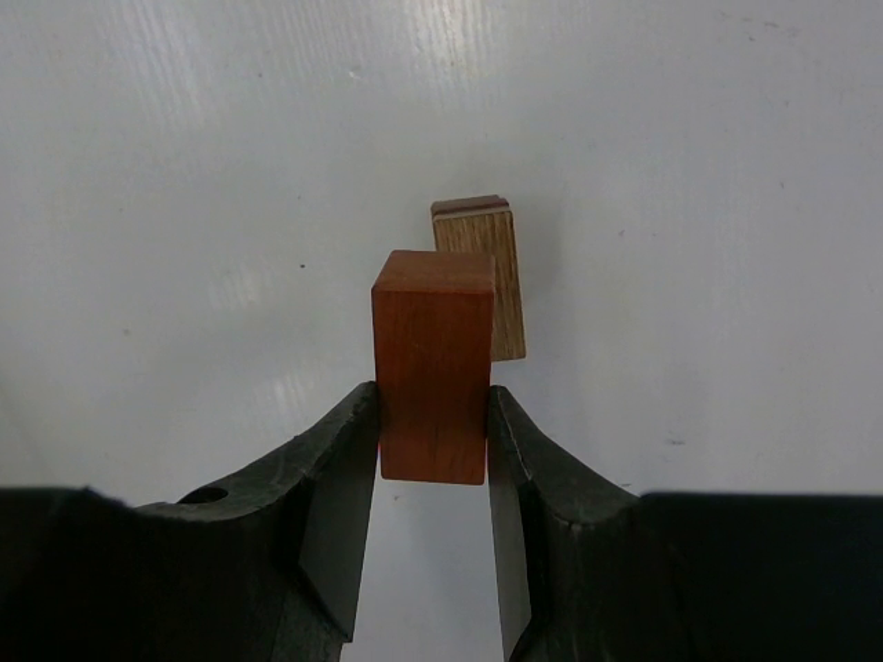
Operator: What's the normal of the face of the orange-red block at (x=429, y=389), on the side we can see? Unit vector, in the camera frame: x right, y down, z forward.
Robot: x=-0.07, y=0.41, z=-0.91
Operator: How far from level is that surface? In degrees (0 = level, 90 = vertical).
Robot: 3°
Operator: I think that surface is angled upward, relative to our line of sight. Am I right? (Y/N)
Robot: N
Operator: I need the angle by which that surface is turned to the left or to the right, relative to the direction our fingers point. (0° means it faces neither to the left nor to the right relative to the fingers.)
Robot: left by 2°
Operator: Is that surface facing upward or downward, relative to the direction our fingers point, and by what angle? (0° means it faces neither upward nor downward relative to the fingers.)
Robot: up by 26°
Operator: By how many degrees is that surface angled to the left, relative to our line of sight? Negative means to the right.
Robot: 6
